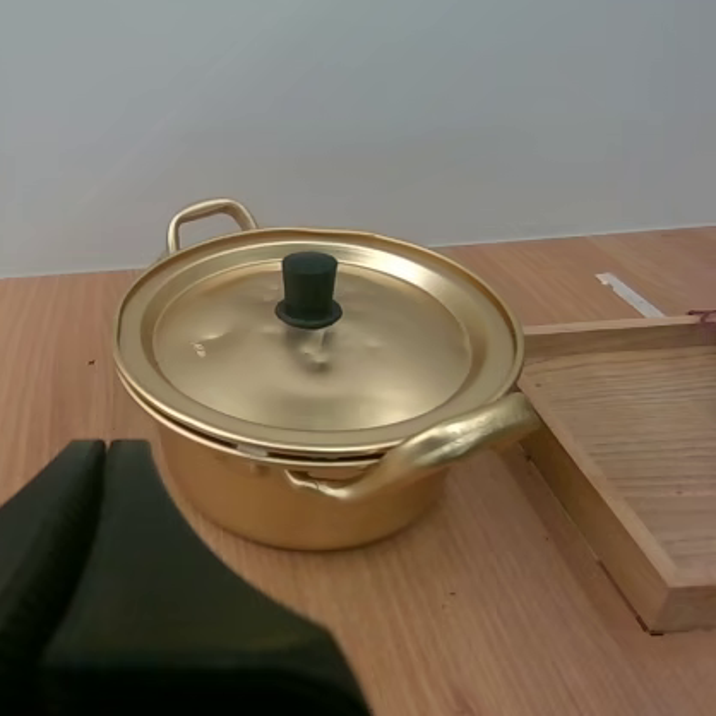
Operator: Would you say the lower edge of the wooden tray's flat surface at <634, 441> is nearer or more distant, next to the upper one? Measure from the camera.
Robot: nearer
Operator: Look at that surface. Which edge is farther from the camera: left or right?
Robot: right
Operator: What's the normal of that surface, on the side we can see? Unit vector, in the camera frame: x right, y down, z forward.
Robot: x=0.08, y=-0.82, z=-0.57
